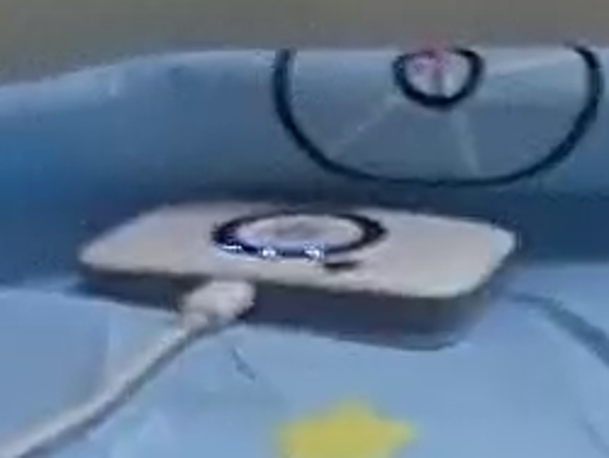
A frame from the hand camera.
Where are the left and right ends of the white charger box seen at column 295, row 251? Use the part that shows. column 80, row 240 and column 510, row 271
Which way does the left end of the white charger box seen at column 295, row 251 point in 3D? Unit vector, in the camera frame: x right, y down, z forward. x=-0.97, y=-0.10, z=0.23
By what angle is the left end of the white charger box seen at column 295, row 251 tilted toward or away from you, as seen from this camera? 14 degrees away from me
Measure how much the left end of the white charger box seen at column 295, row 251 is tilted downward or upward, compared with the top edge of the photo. 4 degrees upward
